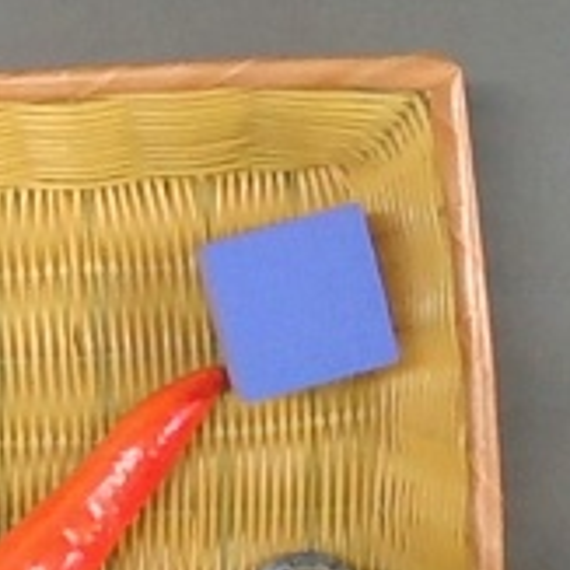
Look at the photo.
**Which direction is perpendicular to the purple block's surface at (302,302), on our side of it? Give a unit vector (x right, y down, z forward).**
(0.07, -0.02, -1.00)

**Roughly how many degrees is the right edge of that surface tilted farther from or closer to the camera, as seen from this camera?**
farther by 5°

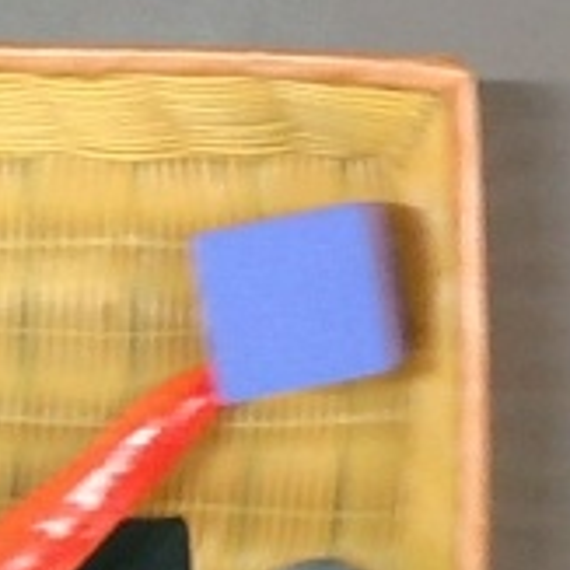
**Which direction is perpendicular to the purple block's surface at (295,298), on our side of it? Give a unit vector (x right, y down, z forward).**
(-0.25, 0.03, -0.97)

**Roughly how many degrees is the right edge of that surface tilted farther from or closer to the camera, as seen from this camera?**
closer by 14°

